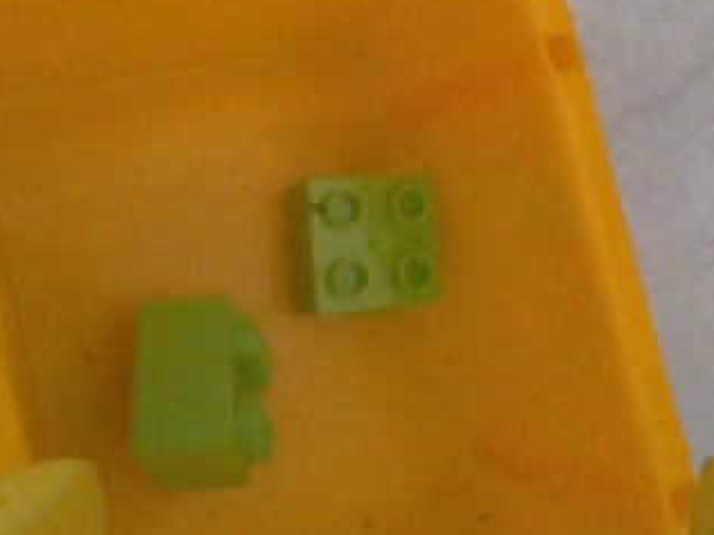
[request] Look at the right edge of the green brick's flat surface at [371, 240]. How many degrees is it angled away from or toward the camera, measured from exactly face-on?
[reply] away from the camera by 19°
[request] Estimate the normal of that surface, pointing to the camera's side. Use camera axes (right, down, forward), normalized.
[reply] (0.31, 0.02, -0.95)
